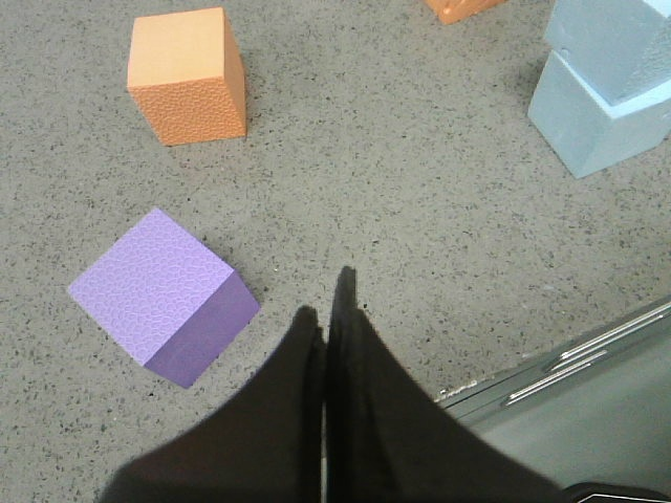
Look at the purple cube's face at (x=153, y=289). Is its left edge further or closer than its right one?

Further.

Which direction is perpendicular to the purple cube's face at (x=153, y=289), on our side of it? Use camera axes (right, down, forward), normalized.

[-0.08, -0.41, -0.91]

